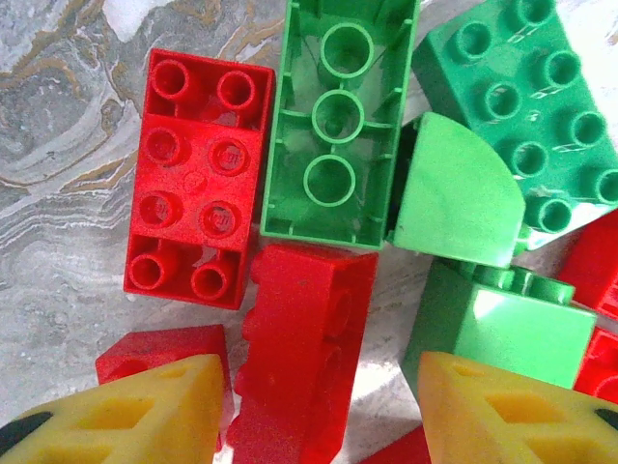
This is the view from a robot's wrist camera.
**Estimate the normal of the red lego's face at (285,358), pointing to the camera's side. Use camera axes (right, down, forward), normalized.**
(-0.35, 0.04, -0.93)

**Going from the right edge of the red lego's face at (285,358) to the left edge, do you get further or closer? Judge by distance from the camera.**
Further.

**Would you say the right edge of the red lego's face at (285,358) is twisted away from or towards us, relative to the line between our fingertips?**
Towards.

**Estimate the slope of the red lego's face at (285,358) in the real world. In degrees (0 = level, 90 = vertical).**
21°.

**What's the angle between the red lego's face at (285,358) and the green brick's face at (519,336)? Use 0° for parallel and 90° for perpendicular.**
22°.

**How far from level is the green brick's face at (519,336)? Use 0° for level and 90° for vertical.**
1°.

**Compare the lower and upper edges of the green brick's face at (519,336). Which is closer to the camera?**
Upper.

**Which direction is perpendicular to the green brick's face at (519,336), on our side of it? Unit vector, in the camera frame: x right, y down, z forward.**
(0.02, 0.12, -0.99)

